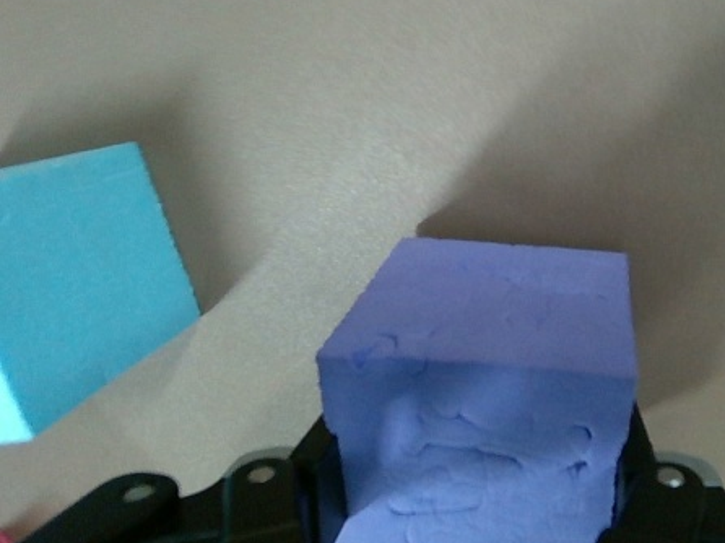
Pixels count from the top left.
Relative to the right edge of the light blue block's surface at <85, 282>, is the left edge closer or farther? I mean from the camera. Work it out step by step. Normal (right, down, forward): x=0.88, y=-0.10, z=-0.47
Result: closer
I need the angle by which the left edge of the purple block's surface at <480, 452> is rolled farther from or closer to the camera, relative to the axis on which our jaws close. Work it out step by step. Normal (right, down, forward): x=-0.32, y=0.41, z=-0.85
Line between the fingertips: x=0.97, y=0.00, z=-0.25
Result: 6 degrees farther from the camera
